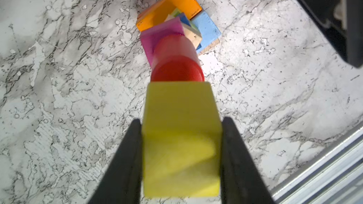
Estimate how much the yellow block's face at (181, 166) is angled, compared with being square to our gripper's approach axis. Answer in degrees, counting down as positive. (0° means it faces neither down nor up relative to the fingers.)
-14
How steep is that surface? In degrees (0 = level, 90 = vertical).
4°
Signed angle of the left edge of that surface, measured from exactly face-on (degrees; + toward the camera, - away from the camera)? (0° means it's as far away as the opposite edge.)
2
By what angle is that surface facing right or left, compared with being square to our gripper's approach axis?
0°
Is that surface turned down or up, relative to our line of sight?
down
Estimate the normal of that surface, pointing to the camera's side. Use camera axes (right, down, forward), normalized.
(0.03, 0.57, -0.82)
